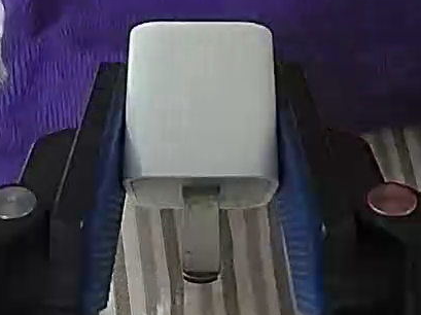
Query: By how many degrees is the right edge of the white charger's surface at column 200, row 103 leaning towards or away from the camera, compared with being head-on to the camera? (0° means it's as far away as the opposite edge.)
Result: Away by 2 deg.
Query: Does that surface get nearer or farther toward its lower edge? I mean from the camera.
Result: Nearer.
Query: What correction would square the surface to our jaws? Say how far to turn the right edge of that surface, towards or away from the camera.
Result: Turn it towards the camera by 1 deg.
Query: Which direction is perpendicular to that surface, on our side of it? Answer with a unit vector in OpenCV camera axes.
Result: (0.05, -0.15, -0.99)
